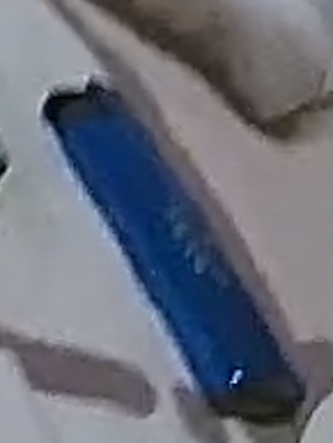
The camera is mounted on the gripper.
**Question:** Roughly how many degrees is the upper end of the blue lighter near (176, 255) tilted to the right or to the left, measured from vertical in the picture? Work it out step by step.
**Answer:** Ends: upper (61, 83); lower (280, 434)
Result: Left by 32°

